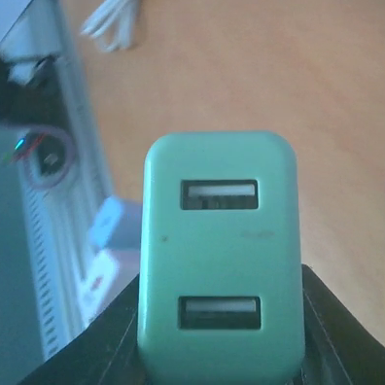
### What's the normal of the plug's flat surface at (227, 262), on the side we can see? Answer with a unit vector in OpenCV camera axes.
[-0.12, -0.11, -0.99]

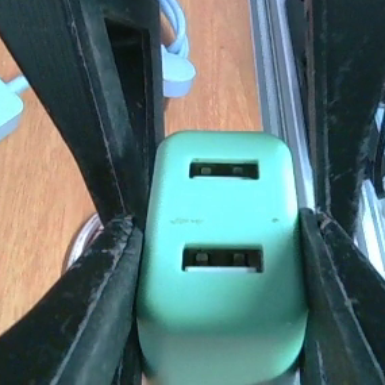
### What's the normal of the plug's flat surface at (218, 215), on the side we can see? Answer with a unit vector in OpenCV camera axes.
[-0.01, -0.59, -0.81]

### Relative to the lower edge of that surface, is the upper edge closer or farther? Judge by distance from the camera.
Farther

